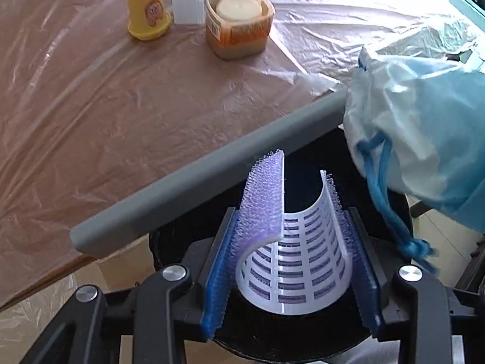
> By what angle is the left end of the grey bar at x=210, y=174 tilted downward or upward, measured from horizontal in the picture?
29 degrees downward
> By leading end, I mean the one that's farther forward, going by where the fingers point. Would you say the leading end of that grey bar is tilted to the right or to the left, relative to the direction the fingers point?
to the right
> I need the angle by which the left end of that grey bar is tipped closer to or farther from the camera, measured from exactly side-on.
12 degrees closer to the camera
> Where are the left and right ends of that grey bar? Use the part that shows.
x=76, y=252 and x=349, y=97
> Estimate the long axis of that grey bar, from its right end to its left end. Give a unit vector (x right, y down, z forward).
(-0.84, 0.49, -0.23)
